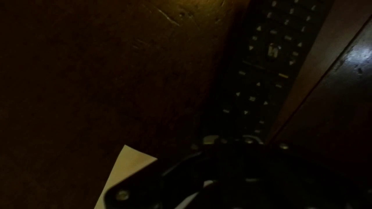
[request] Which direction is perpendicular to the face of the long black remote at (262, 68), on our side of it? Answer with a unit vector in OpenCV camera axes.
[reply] x=0.07, y=0.15, z=-0.99
